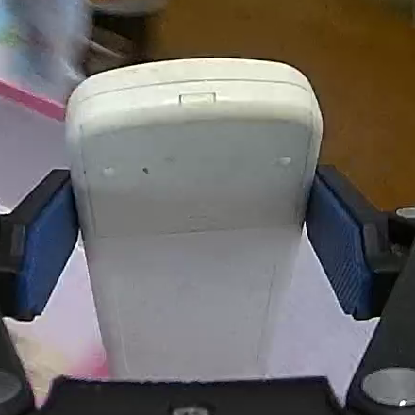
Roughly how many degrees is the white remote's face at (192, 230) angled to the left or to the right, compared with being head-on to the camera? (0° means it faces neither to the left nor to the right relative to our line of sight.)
3° to the right
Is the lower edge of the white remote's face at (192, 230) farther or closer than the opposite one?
farther
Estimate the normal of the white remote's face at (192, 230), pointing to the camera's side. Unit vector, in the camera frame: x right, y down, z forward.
(0.06, 0.61, -0.79)
